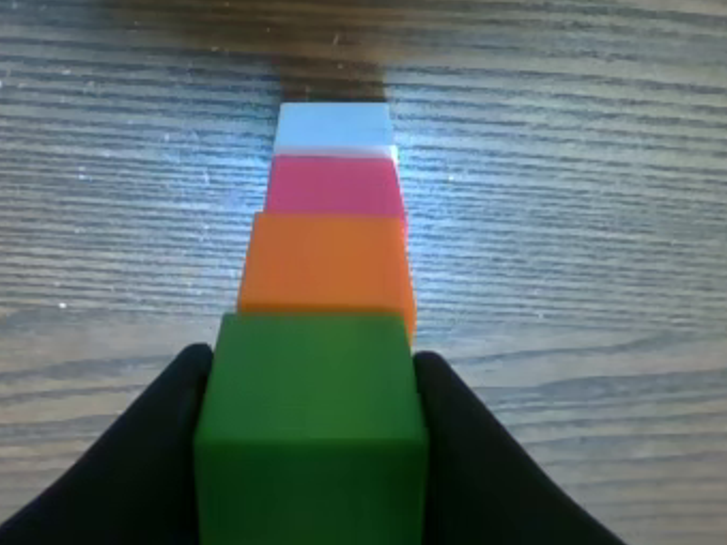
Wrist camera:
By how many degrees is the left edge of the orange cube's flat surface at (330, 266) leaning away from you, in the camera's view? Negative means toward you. -1
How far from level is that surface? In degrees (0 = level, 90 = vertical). 87°
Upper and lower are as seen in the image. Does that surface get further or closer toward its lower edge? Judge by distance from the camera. Closer
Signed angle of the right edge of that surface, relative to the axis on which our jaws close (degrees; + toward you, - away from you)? 1
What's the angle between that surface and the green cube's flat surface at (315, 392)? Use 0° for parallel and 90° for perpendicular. 0°
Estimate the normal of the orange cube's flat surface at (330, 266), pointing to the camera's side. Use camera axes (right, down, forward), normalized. [0.04, -0.81, -0.59]
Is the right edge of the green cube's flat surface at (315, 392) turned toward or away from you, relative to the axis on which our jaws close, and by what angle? 1° toward me
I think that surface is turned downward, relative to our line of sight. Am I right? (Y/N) N
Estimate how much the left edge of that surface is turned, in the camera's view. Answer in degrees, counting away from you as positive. 0
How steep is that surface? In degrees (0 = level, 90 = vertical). 87°
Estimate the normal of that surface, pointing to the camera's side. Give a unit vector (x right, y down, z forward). [0.04, -0.81, -0.59]
